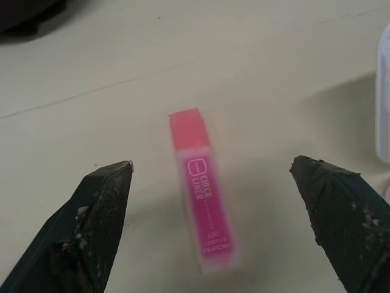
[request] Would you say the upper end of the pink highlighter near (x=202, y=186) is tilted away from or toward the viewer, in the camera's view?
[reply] away from the viewer
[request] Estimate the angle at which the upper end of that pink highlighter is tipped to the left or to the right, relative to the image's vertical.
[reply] 13 degrees to the left
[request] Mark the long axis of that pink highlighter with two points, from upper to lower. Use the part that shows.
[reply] (x=183, y=110) and (x=221, y=269)
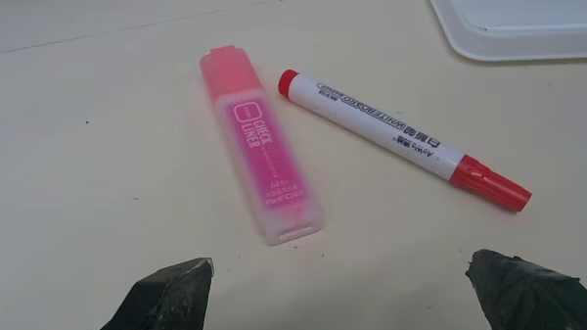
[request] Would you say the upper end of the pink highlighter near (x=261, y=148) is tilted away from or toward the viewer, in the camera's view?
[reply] away from the viewer
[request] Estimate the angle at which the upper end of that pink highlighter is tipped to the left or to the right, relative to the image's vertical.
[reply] 22 degrees to the left
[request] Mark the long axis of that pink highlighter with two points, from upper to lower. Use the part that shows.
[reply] (x=220, y=47) and (x=299, y=239)
